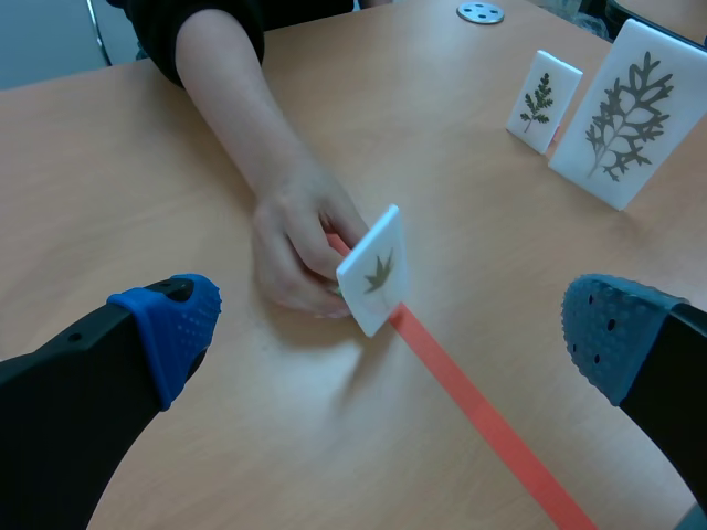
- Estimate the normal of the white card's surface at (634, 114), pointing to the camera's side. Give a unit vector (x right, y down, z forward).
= (-0.75, 0.51, -0.43)
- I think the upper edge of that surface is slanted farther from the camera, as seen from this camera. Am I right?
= No
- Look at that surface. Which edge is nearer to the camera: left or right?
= The right edge
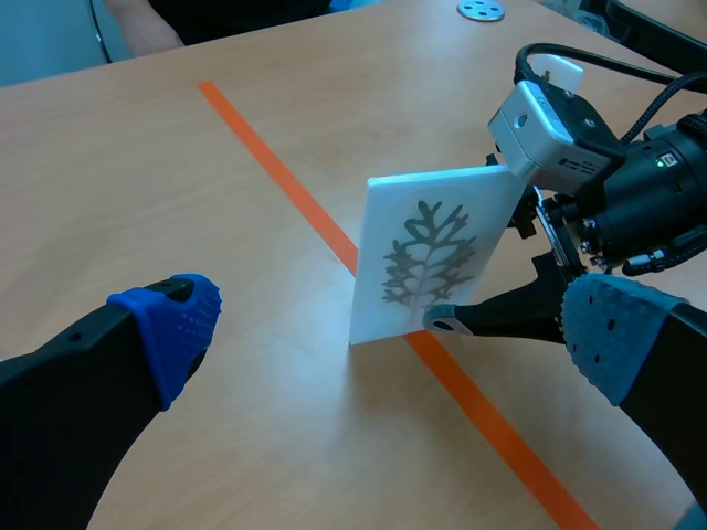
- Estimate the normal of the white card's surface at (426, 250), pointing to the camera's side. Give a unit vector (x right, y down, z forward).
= (0.21, 0.78, -0.59)
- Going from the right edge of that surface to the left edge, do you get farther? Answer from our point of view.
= No
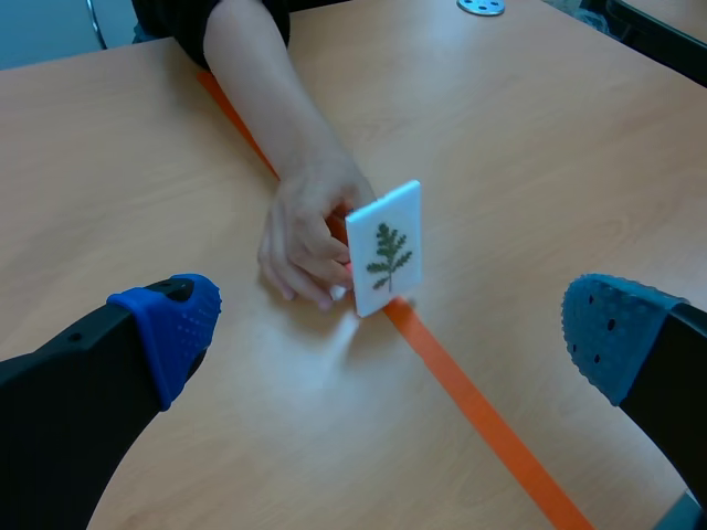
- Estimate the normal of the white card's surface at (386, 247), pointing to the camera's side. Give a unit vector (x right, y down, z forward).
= (0.57, 0.51, -0.65)
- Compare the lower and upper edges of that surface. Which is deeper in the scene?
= The lower edge
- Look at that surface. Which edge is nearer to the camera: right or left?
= The left edge
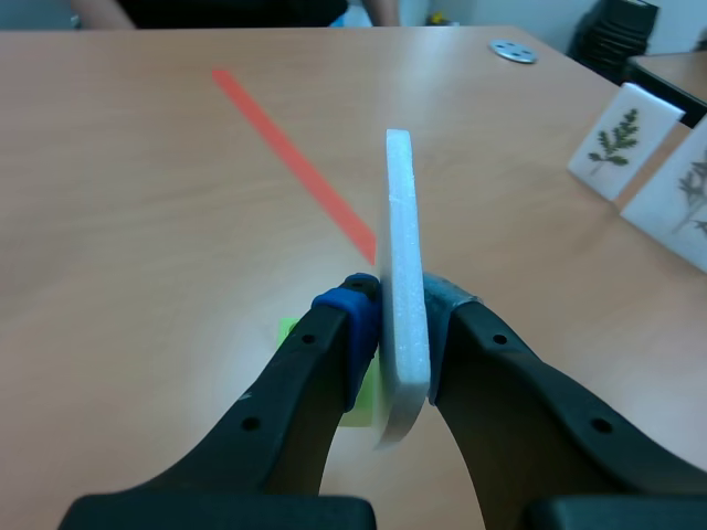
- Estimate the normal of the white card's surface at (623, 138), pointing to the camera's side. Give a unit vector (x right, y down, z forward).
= (-0.78, 0.31, -0.55)
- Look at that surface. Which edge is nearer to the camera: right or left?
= The right edge
